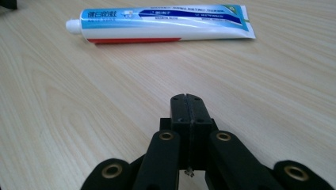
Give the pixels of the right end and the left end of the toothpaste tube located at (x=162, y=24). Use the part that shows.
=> (x=257, y=20) and (x=67, y=29)
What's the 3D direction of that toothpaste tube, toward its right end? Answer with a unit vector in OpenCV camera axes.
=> (1.00, -0.03, -0.05)
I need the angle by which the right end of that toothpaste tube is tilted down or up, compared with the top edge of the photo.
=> 3 degrees up.
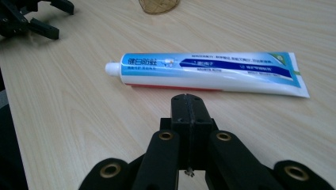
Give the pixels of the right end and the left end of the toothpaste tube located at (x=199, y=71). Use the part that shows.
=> (x=312, y=74) and (x=105, y=69)
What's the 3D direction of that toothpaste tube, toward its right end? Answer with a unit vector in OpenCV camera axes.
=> (0.99, 0.04, -0.14)
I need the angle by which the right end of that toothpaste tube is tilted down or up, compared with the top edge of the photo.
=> 1 degree down.
